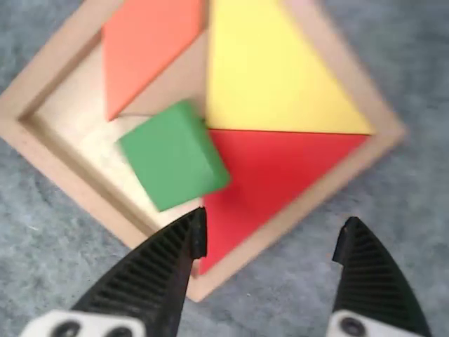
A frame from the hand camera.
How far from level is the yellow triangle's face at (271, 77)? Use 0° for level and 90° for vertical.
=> 1°
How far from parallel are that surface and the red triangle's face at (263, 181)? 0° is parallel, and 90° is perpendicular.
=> 2°
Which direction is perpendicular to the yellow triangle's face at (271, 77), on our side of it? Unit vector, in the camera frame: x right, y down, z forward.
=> (0.04, 0.28, -0.96)
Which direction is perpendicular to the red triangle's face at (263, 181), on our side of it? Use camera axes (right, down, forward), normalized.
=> (0.02, 0.31, -0.95)
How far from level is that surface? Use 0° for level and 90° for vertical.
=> 1°
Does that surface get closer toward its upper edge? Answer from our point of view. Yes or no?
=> yes
